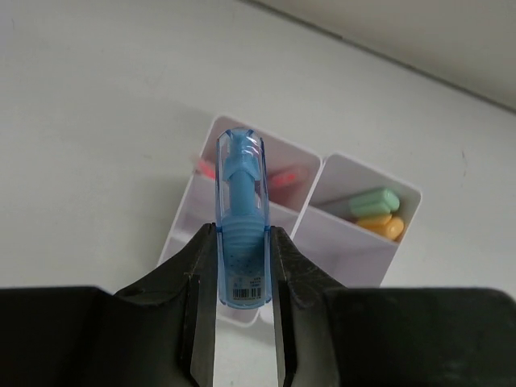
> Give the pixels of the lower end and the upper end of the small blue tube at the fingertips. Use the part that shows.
(249, 308) and (236, 128)
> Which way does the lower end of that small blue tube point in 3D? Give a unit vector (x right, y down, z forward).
[0.07, 1.00, 0.04]
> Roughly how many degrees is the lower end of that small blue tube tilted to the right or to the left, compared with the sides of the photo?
4° right
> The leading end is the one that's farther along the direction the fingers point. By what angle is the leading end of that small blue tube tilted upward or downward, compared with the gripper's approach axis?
42° up
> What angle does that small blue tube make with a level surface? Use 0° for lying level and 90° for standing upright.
18°
